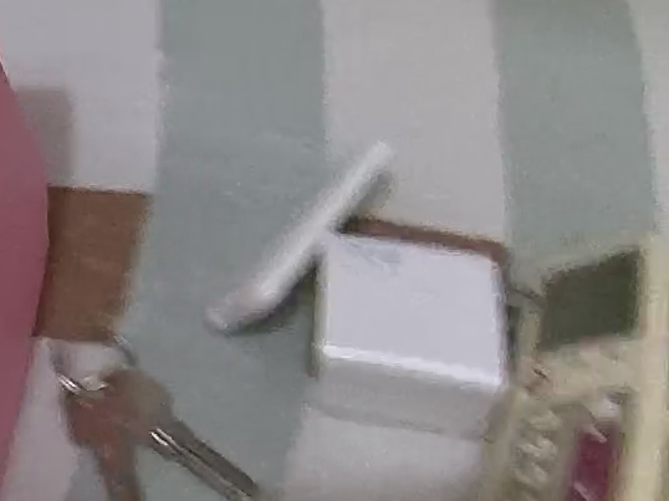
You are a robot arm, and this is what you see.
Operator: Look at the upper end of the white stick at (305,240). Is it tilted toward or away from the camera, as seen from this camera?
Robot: away from the camera
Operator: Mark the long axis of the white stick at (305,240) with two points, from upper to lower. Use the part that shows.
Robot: (386,144) and (220,335)
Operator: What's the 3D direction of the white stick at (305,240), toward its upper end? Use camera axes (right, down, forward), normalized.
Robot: [0.61, -0.65, 0.46]
